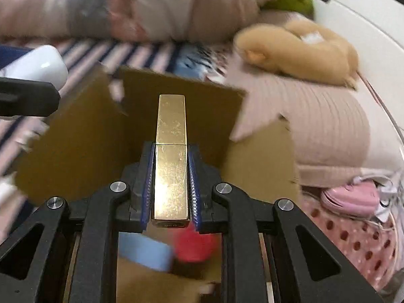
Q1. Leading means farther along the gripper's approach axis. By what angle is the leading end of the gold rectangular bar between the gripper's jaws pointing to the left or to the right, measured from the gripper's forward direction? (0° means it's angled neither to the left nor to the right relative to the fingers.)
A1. To the right by 1 deg.

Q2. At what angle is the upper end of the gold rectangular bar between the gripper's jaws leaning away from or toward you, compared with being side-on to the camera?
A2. Away from me by 35 deg.

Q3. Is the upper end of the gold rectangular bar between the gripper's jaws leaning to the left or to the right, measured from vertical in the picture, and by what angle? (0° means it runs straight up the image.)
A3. 0 deg.

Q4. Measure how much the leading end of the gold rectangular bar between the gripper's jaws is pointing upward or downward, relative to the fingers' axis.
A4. Upward by 26 deg.

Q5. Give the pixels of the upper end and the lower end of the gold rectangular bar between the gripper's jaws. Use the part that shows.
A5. (170, 95) and (170, 227)

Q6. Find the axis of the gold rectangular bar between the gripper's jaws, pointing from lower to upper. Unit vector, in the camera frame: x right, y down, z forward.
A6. [-0.10, -0.83, 0.55]

